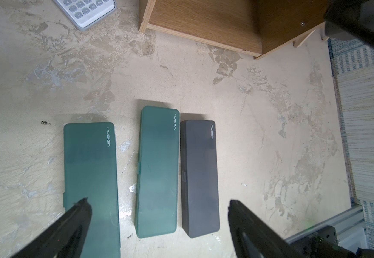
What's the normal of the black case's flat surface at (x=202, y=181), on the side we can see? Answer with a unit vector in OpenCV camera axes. [0.50, -0.07, -0.86]
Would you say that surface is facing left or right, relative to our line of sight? Right
